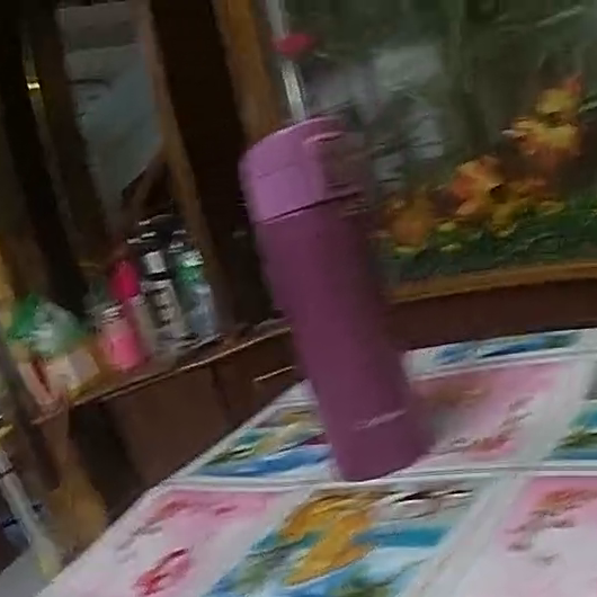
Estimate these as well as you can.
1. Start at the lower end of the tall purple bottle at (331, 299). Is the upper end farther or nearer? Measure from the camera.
nearer
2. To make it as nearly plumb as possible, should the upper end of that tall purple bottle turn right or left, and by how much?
0 degrees
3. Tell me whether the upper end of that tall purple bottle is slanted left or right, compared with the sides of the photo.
left
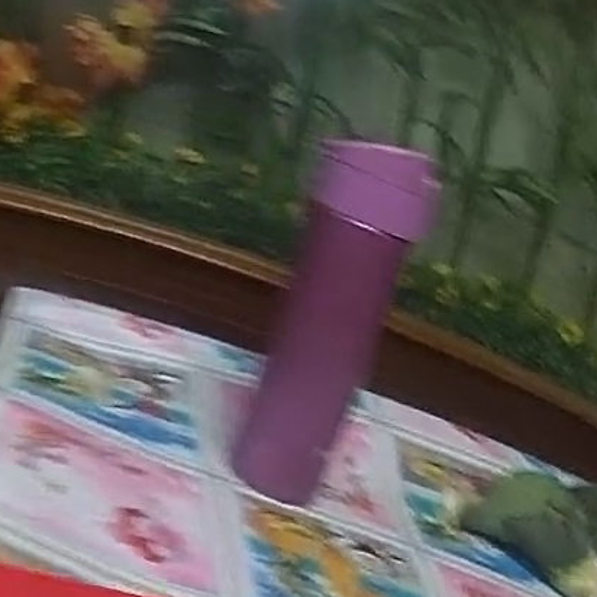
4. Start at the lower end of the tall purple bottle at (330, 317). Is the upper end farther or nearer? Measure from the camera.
nearer
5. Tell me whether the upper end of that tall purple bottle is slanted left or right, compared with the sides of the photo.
right
